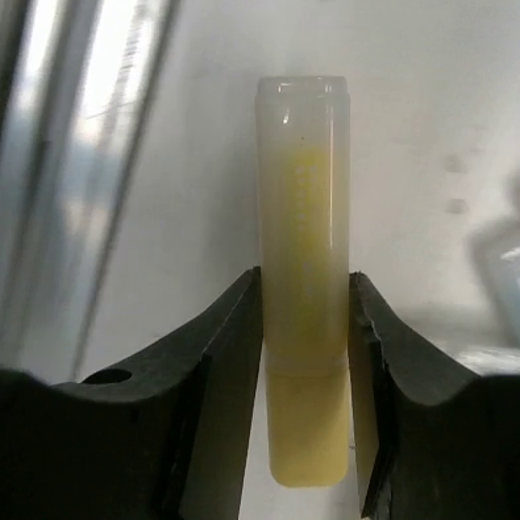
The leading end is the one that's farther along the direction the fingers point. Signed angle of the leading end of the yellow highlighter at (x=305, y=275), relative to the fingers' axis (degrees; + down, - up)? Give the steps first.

Ends: upper (x=305, y=76); lower (x=305, y=487)
Axis, lower to upper (right, down, forward): x=-0.02, y=-0.98, z=-0.21
Fingers: x=0.09, y=-0.81, z=0.58
Result: -48

